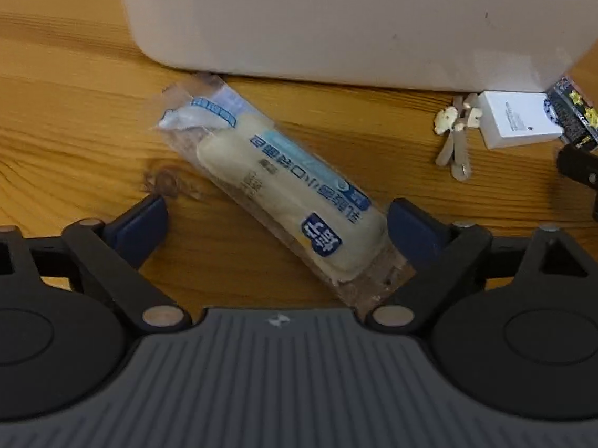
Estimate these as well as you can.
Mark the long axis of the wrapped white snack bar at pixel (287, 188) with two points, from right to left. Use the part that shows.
(398, 287) and (178, 84)
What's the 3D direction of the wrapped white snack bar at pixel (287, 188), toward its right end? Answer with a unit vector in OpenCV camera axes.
x=0.72, y=0.68, z=-0.11
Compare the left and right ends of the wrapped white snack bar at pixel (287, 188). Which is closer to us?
right
